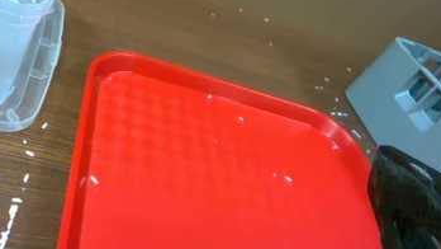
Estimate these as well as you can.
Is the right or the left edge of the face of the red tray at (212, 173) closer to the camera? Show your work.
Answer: Normal (right, down, forward): [0.47, -0.66, -0.59]
Result: The left edge
